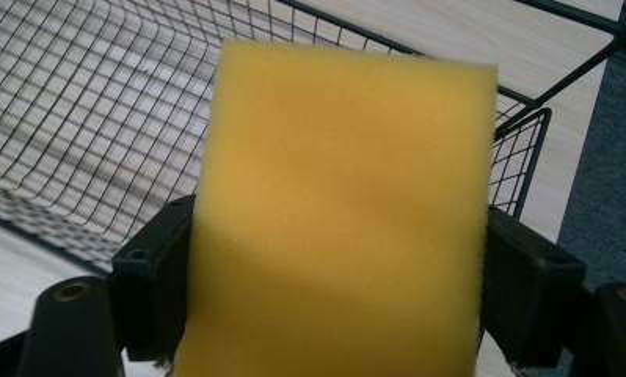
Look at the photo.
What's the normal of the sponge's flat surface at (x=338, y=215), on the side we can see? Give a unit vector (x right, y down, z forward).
x=0.00, y=-0.06, z=-1.00
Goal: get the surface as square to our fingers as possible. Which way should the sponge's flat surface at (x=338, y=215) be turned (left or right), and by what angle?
Turn it 4° right
